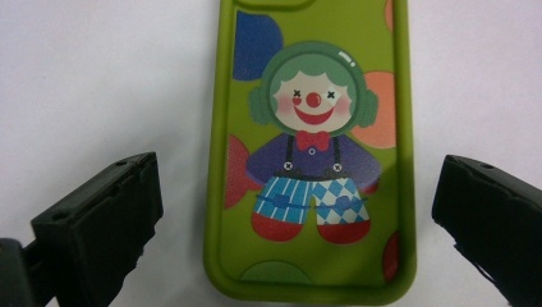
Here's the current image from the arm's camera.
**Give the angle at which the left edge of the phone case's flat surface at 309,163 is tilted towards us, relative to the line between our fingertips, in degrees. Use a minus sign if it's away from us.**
-1

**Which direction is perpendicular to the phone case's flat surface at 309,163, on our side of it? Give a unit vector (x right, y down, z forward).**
(-0.02, -0.14, -0.99)

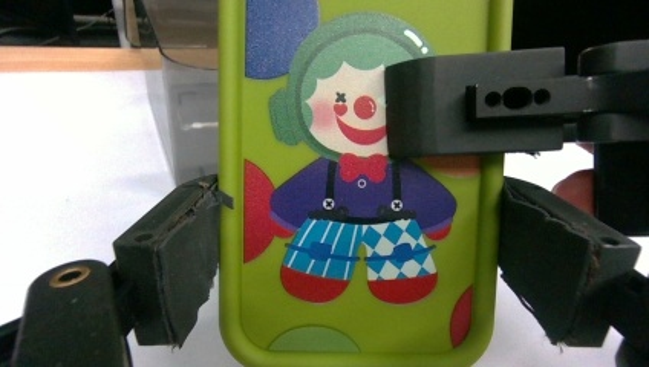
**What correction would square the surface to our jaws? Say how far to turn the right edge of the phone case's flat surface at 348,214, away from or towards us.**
Turn it 1 degree away from us.

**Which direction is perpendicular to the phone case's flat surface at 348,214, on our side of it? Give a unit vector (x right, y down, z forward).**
(-0.03, 0.06, -1.00)

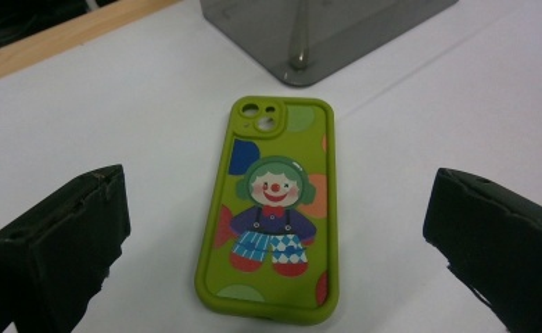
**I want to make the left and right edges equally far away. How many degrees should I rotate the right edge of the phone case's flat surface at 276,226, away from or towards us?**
0 degrees.

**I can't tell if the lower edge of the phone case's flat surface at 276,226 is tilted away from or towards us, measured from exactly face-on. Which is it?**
Towards us.

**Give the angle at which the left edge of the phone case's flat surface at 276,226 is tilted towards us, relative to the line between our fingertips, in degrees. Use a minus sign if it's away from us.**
-4

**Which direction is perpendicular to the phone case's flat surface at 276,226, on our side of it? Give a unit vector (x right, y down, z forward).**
(-0.01, -0.55, -0.84)

